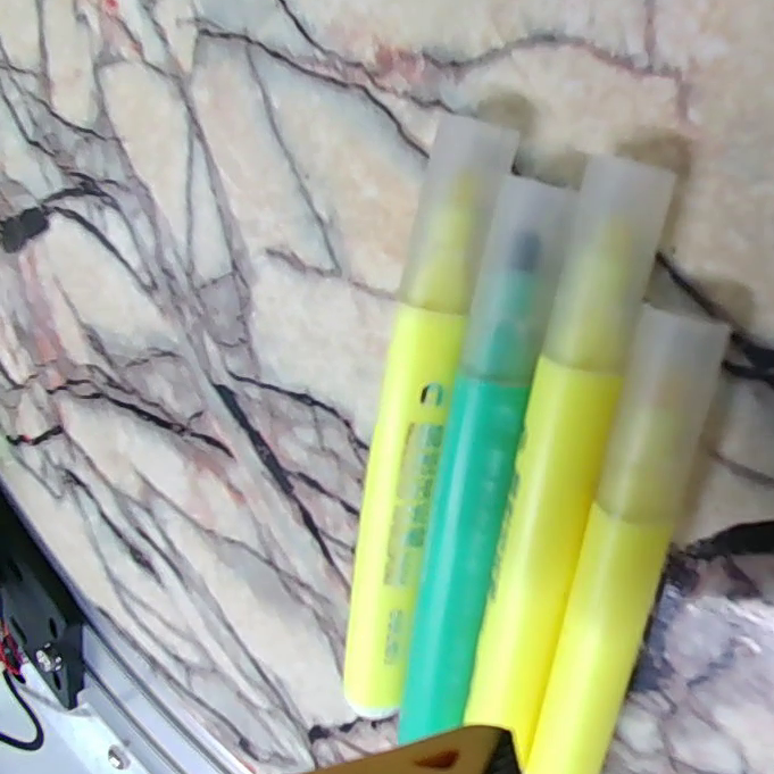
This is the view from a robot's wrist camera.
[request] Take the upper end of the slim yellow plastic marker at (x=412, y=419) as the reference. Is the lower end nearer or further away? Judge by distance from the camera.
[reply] Further away
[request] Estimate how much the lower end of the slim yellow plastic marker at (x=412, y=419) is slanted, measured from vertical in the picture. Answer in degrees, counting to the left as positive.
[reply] 11
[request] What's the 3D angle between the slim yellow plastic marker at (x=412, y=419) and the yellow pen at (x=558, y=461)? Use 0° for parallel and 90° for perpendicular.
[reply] 3 degrees
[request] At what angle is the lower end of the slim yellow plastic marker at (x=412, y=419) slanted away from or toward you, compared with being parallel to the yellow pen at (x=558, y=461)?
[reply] 3 degrees away
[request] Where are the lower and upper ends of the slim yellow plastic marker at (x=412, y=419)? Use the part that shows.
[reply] (x=369, y=716) and (x=482, y=121)
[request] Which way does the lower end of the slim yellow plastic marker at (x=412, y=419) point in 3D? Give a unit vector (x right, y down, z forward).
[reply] x=-0.18, y=0.93, z=0.32
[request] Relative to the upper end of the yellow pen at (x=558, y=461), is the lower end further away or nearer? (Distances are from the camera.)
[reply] Further away
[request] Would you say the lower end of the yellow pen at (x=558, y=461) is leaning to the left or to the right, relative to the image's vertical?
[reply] Left
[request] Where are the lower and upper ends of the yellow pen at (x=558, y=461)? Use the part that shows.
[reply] (x=491, y=755) and (x=633, y=162)
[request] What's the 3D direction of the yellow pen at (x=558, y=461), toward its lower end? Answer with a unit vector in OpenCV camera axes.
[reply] x=-0.18, y=0.94, z=0.28
